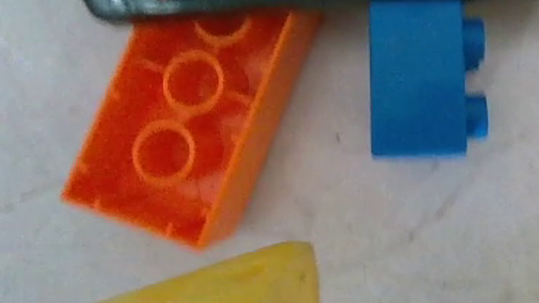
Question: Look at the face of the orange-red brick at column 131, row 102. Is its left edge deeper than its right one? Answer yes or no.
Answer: yes

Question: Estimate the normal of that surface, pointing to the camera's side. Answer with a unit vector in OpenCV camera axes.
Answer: x=-0.18, y=0.03, z=-0.98

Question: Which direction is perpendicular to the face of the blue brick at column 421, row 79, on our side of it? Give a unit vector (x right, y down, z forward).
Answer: x=-0.30, y=0.03, z=-0.95

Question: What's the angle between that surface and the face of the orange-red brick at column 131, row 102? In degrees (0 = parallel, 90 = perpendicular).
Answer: 7°

